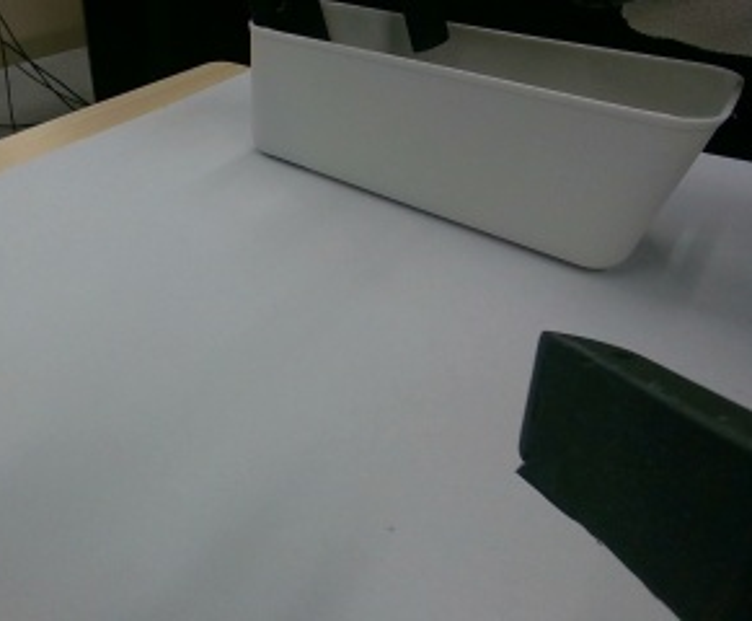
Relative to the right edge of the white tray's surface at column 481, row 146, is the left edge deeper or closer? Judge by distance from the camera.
Deeper.
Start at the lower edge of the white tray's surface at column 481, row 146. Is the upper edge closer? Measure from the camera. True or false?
True.
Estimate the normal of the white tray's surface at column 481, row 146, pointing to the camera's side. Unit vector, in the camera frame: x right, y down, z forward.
x=-0.45, y=0.52, z=-0.73
